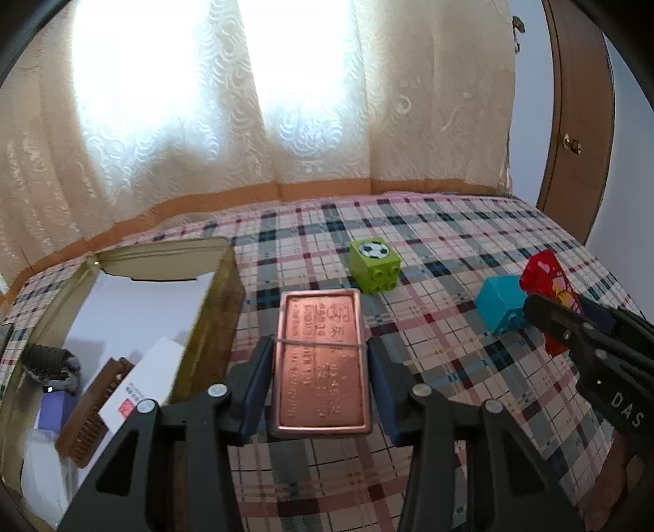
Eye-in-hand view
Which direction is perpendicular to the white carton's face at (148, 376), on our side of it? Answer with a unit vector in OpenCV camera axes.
(-0.03, -0.80, -0.60)
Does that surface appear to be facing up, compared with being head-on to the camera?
yep
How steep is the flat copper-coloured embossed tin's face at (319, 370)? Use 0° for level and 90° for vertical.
9°
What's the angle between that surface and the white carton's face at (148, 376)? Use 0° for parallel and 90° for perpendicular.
9°
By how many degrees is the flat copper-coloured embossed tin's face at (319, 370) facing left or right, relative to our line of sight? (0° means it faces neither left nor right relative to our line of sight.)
left by 1°
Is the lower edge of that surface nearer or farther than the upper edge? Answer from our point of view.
nearer
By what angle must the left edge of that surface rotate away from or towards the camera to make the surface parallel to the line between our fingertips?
turn it towards the camera by 2°
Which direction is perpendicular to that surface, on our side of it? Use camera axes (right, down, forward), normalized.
(0.00, -0.69, -0.72)
